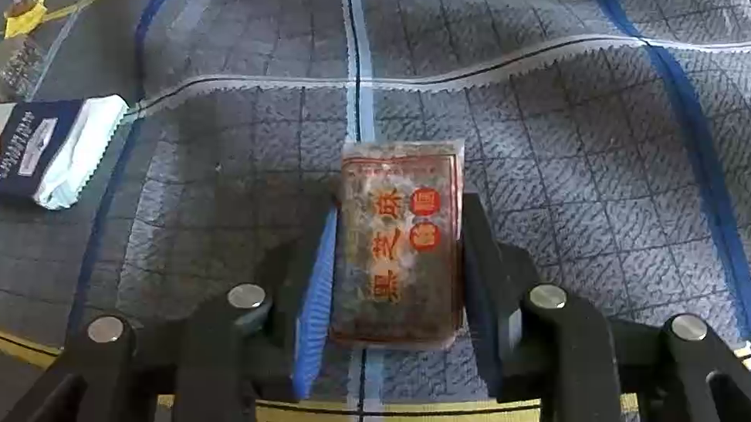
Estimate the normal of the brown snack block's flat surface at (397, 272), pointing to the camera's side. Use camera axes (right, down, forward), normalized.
x=-0.16, y=-0.05, z=-0.99
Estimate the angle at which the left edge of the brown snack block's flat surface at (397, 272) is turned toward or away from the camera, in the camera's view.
7° away from the camera.
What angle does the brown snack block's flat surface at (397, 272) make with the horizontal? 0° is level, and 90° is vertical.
24°.
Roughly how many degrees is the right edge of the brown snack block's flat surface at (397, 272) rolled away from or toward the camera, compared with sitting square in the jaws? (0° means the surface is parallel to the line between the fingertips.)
7° toward the camera.
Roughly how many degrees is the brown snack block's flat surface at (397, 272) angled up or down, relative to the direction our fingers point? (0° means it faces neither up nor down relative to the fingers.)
34° up.
